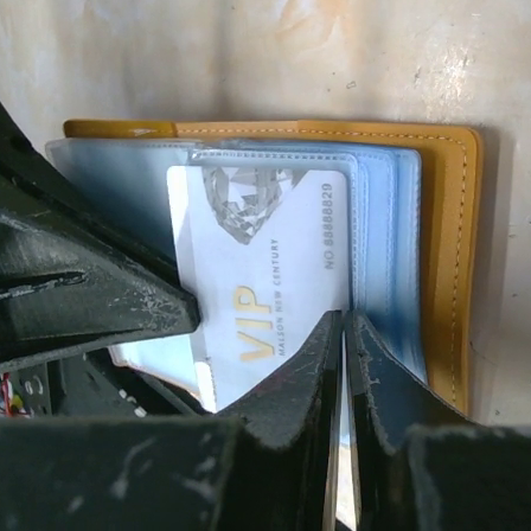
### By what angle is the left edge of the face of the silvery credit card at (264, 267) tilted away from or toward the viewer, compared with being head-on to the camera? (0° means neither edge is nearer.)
28 deg away

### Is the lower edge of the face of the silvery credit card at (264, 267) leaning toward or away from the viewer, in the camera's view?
away

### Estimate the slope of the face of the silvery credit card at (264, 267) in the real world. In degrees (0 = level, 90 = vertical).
23 deg

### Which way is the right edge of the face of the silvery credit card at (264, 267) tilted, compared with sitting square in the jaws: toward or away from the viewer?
toward

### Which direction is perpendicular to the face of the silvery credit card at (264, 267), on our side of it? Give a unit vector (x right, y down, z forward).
(-0.43, 0.35, -0.83)

